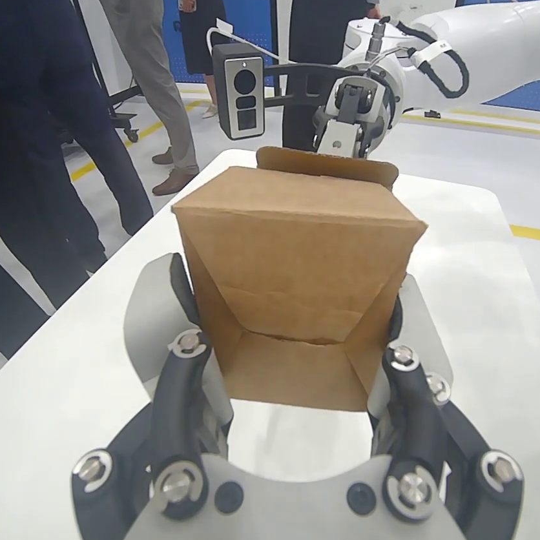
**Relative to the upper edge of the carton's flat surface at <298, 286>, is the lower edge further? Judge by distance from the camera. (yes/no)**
yes

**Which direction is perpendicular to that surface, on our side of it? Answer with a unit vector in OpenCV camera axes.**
(-0.12, 0.56, -0.82)

